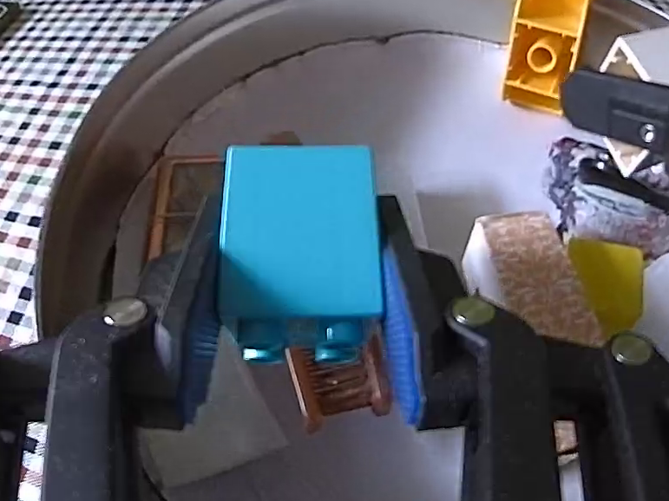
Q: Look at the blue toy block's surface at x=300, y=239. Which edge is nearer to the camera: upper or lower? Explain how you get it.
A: Normal (right, down, forward): x=0.07, y=-0.34, z=-0.94
Result: lower
